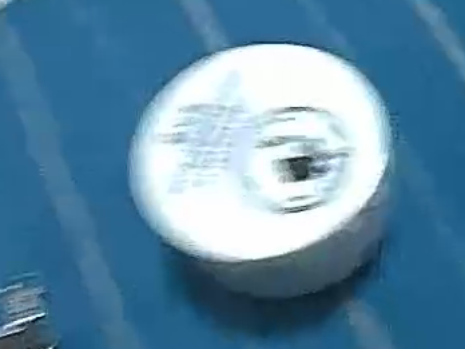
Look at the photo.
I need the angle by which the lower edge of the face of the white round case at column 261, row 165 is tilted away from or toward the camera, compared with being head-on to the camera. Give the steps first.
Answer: Normal (right, down, forward): [-0.26, -0.39, -0.89]
Result: toward the camera by 24°
